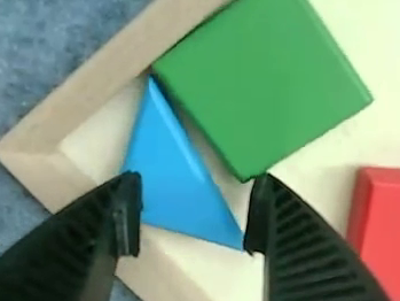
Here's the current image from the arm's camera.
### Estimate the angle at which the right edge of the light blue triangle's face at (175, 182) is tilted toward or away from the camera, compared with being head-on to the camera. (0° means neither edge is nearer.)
10 degrees toward the camera.

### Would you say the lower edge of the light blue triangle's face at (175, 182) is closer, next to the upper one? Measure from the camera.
No.

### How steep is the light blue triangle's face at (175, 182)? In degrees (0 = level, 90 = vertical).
8 degrees.

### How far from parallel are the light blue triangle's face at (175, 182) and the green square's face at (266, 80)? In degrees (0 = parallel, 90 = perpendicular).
6 degrees.

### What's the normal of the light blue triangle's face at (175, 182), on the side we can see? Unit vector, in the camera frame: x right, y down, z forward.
[-0.11, 0.31, -0.94]

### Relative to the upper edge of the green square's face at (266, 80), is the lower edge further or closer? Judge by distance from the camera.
Further.

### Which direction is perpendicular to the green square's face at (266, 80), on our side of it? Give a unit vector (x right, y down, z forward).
[-0.01, 0.36, -0.93]

